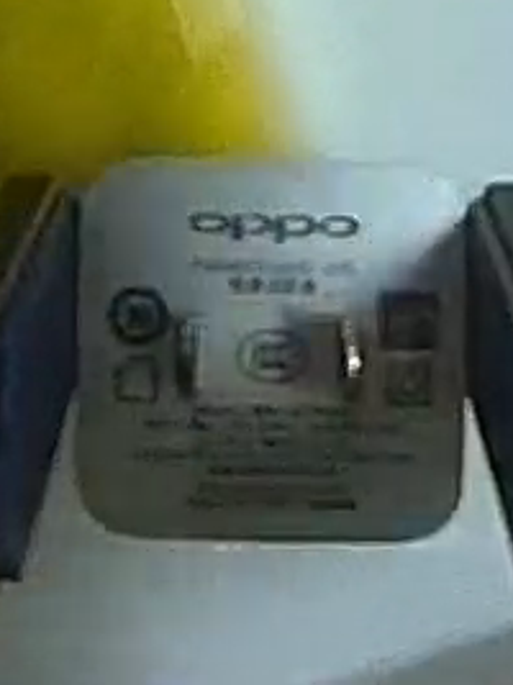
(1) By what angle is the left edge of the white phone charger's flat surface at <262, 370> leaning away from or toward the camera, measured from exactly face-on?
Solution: 2° away
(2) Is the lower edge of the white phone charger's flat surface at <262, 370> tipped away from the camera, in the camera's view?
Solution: yes
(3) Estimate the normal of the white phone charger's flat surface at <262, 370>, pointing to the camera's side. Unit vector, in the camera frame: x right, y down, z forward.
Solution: [-0.04, 0.39, -0.92]
